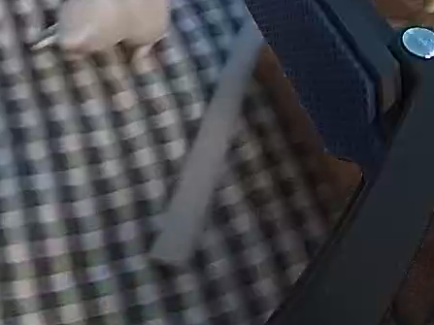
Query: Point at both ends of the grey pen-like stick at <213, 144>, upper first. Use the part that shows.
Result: <250, 19> and <164, 264>
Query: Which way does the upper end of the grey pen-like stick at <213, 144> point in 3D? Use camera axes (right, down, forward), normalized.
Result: (0.24, -0.87, 0.43)
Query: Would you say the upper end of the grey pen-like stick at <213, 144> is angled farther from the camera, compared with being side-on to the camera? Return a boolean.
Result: True
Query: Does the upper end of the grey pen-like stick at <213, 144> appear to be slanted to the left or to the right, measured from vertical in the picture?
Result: Right.
